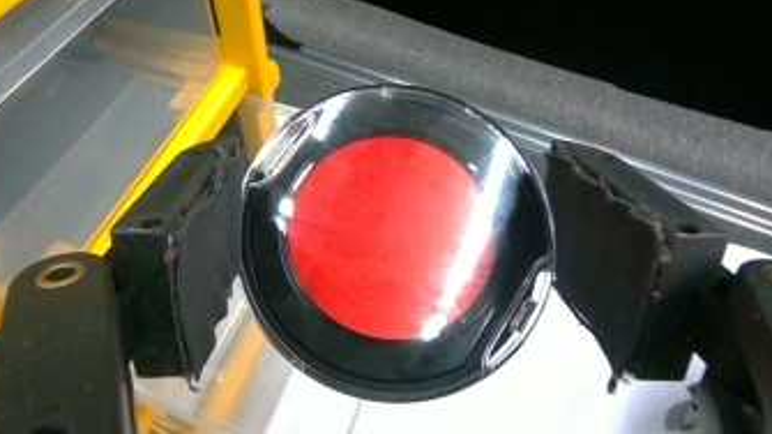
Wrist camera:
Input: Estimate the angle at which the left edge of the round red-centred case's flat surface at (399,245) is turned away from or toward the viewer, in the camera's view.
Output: Toward the viewer by 6 degrees
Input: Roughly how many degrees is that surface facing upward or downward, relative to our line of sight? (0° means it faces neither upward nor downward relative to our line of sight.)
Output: Upward by 8 degrees
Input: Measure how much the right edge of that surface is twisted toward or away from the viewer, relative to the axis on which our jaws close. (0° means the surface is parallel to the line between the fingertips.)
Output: 0 degrees
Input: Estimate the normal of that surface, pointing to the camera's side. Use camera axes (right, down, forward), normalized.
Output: x=0.08, y=-0.19, z=-0.98
